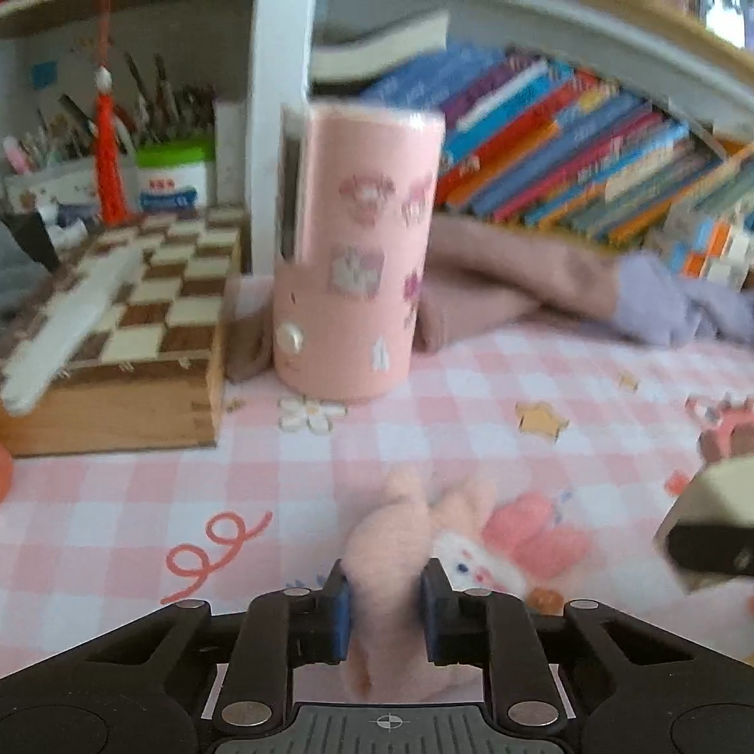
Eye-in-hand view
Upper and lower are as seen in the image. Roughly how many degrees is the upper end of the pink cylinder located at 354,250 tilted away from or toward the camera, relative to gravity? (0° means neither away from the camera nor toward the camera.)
1° away

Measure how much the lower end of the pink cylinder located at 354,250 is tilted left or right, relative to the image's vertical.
10° left

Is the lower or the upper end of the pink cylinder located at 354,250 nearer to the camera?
Upper

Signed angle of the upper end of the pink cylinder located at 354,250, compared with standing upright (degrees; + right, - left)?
4

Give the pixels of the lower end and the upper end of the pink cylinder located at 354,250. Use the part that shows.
331,400 and 382,104

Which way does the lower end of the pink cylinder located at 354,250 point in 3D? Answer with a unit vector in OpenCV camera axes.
x=-0.17, y=0.81, z=0.56

